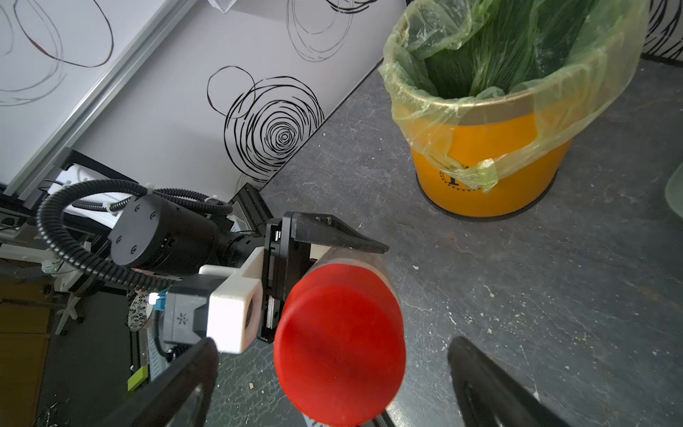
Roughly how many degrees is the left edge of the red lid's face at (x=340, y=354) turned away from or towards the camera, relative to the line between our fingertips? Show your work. Normal (right, down, forward): (0.02, 0.00, -1.00)
Line between the fingertips: (1.00, 0.01, 0.02)
Result: 0 degrees.
